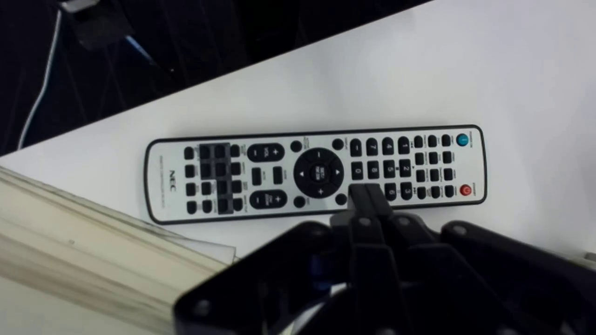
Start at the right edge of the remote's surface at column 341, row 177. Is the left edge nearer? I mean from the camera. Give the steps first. Normal (right, down, forward): x=0.12, y=-0.03, z=-0.99
Result: yes
